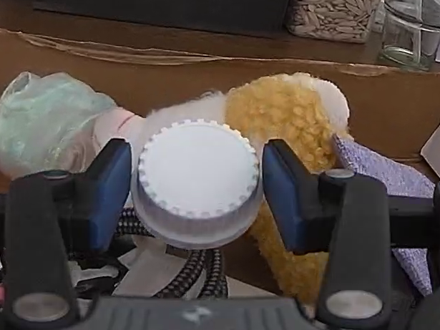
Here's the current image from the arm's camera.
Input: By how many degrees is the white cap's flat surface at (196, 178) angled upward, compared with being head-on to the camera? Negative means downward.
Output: 33
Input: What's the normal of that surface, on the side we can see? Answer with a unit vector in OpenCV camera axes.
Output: x=0.01, y=-0.56, z=-0.83
